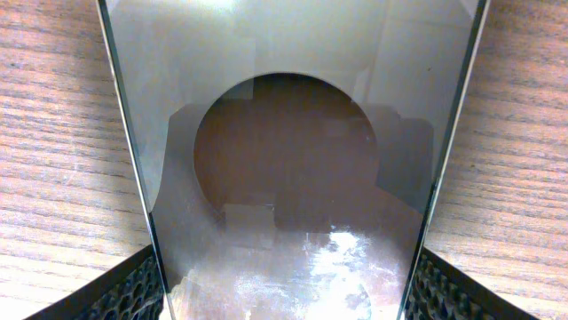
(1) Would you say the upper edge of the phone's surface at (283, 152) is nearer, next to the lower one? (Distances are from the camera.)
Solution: yep
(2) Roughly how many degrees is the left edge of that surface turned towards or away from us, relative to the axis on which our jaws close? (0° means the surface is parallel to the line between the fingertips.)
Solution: 1° away
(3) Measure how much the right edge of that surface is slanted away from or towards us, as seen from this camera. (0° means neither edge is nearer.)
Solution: 2° towards
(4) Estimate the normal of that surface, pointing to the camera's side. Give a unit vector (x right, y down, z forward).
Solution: (-0.03, 0.37, -0.93)
